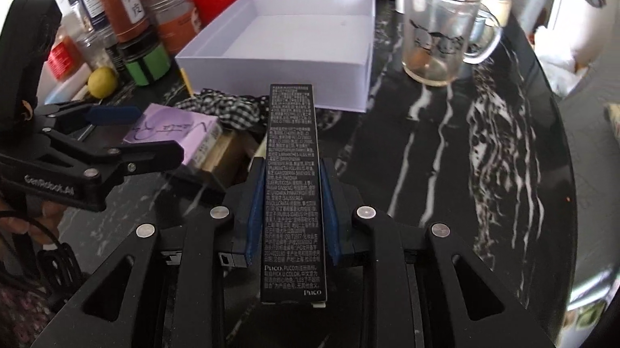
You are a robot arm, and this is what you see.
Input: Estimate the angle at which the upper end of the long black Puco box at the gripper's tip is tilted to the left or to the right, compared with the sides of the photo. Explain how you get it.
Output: Ends: upper [291, 84]; lower [293, 303]
Result: 0 degrees.
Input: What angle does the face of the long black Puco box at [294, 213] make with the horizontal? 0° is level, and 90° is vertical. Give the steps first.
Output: Normal (right, down, forward): x=0.03, y=-0.45, z=-0.89
Up: x=-0.10, y=-0.49, z=-0.87
Result: 8 degrees.
